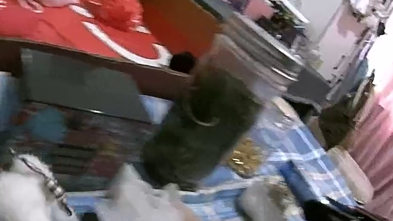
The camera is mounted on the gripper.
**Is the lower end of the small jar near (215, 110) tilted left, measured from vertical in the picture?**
Yes.

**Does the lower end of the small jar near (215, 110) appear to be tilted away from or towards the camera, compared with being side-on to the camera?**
Away from the camera.

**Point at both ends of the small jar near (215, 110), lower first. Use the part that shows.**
(157, 185) and (268, 32)

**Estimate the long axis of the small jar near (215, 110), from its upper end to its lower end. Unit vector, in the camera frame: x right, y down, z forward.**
x=-0.56, y=0.76, z=0.33

